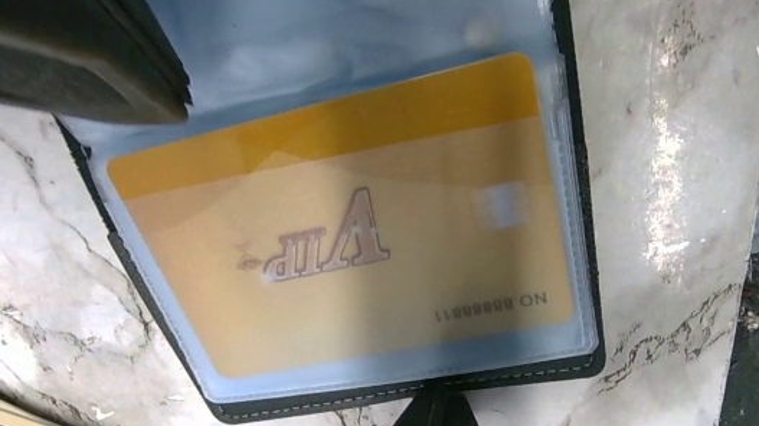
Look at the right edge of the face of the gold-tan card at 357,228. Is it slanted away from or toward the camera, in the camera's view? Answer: Toward.
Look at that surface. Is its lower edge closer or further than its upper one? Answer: Further.
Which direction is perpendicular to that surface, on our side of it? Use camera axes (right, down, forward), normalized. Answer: x=-0.16, y=0.32, z=-0.93
